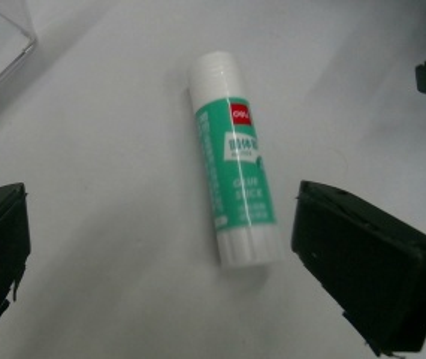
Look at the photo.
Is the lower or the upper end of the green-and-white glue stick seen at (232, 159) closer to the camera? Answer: lower
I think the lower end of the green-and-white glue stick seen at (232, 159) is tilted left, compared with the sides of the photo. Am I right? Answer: no
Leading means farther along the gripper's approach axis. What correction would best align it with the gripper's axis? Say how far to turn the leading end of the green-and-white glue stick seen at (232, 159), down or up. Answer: turn it 56 deg down
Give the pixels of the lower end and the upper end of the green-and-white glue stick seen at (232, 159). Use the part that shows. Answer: (254, 266) and (209, 53)
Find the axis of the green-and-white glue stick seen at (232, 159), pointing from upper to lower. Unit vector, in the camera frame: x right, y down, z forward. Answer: [0.17, 0.95, -0.24]
